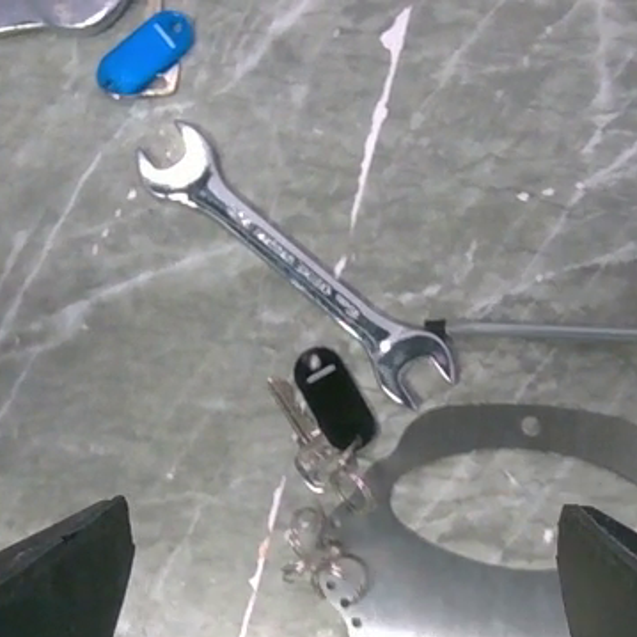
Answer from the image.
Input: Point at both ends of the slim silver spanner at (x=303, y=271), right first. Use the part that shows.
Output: (x=445, y=391) and (x=148, y=139)
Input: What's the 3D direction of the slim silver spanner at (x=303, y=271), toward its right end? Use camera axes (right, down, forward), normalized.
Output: [0.74, 0.63, -0.23]
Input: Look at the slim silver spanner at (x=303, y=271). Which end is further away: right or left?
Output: The left end.
